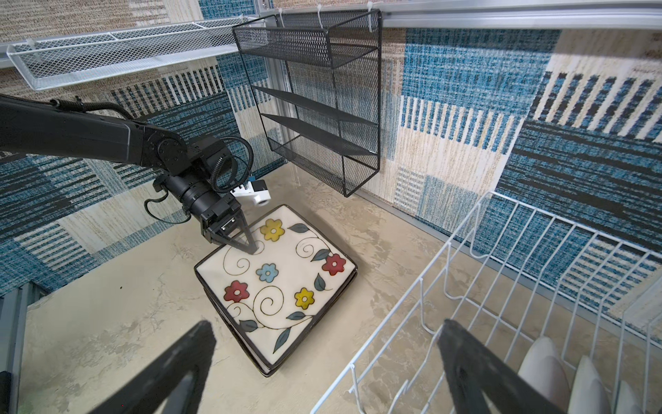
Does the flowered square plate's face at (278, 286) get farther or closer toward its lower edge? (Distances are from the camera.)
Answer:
closer
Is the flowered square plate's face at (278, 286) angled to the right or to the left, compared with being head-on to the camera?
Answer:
left
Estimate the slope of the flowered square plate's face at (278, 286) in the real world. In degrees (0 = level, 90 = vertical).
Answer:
0°
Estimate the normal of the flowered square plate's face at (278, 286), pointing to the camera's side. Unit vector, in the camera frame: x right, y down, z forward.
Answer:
x=-0.08, y=-0.75, z=-0.65
